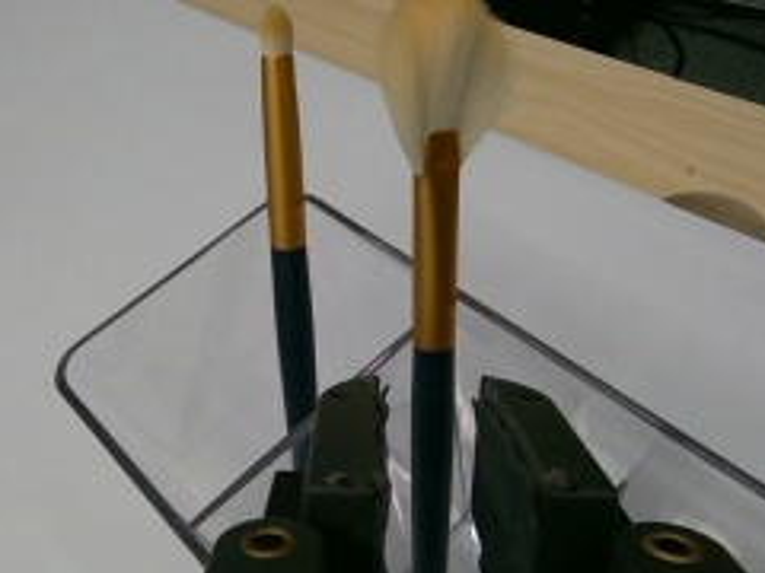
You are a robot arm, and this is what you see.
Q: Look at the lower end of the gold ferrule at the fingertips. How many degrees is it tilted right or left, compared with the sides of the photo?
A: left by 3 deg
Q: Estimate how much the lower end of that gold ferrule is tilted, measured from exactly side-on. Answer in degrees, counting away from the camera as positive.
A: 12
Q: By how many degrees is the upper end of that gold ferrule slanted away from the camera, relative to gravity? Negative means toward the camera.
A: 33
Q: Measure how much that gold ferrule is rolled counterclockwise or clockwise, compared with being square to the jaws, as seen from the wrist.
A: 0 deg
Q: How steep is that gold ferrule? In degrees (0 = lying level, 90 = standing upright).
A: 56 deg
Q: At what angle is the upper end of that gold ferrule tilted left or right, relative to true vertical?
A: right by 10 deg
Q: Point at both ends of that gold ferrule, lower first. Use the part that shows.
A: (432, 349) and (443, 132)
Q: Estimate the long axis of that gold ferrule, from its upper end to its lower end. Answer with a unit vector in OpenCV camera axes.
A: (-0.02, 0.96, 0.26)
